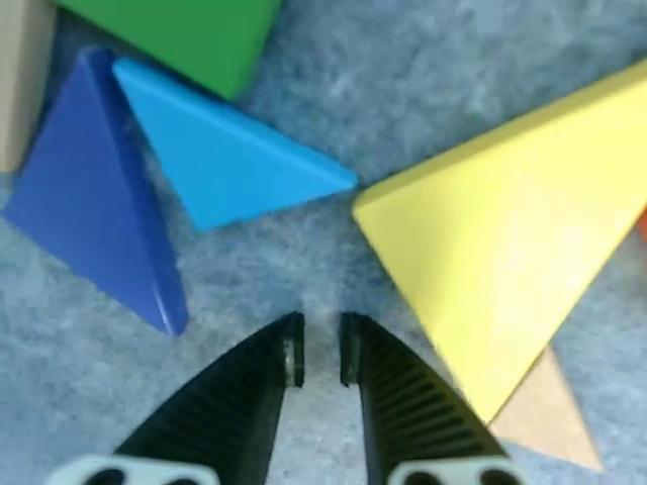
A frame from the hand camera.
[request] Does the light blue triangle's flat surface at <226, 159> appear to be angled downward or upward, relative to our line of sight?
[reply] down
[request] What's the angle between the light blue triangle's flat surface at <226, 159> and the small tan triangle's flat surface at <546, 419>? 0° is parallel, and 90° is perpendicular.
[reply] 3 deg
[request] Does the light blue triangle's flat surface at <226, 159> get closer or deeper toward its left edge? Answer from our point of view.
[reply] deeper
